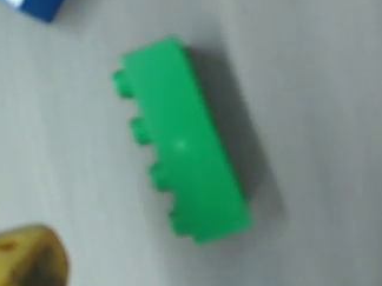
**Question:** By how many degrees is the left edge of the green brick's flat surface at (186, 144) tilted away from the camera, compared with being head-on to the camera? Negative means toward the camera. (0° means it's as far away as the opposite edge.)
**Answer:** 4

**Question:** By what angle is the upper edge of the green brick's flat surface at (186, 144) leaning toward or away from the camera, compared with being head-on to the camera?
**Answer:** toward by 7°

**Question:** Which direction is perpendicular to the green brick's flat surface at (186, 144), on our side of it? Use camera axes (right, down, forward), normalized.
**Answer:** [-0.05, 0.13, -0.99]

